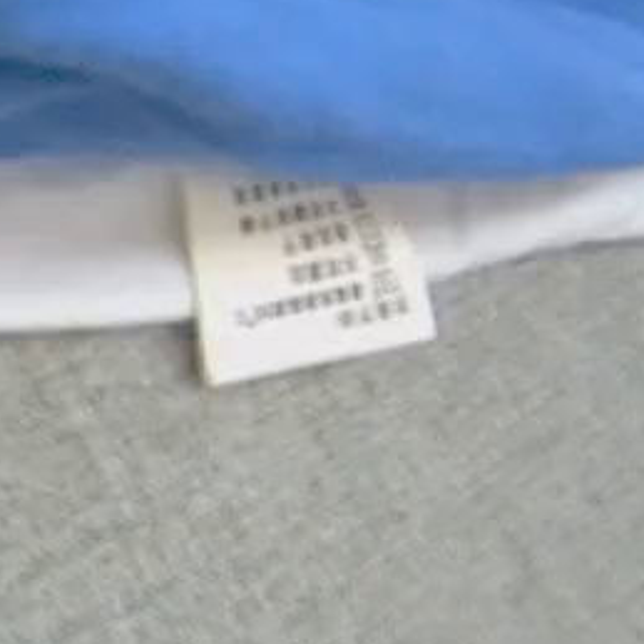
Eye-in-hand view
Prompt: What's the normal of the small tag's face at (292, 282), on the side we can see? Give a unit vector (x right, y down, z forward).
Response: [0.72, -0.10, -0.69]

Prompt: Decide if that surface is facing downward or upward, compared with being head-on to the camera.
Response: Up.

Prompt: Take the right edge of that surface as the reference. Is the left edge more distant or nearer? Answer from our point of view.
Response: Nearer.

